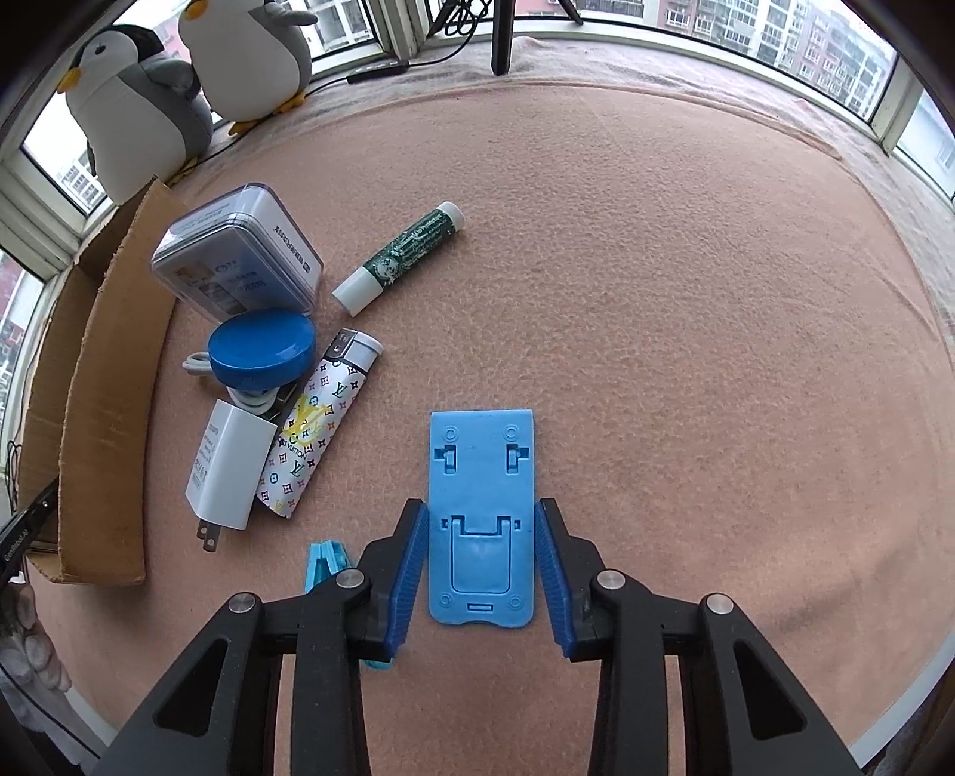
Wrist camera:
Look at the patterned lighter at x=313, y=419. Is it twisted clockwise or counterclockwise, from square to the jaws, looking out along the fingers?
Clockwise.
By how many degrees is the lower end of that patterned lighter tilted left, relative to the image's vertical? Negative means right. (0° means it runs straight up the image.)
29
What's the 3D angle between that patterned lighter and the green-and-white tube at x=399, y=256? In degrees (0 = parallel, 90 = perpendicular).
18°.
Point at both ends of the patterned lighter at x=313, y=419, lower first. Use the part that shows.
x=268, y=509 and x=366, y=333
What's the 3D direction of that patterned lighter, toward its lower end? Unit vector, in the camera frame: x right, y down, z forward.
x=-0.47, y=0.85, z=-0.25
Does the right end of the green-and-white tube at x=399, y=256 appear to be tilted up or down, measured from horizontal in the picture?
Up.
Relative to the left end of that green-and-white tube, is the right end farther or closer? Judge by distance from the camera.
Farther.
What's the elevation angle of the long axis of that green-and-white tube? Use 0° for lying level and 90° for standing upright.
1°.
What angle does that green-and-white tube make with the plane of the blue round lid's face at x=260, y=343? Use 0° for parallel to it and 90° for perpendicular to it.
36°.
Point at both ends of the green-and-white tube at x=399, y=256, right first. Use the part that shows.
x=460, y=210 and x=342, y=305
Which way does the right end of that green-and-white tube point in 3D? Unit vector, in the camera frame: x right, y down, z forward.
x=0.71, y=-0.68, z=0.15
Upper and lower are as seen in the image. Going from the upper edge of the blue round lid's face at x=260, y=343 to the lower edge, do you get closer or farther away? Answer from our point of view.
Closer.
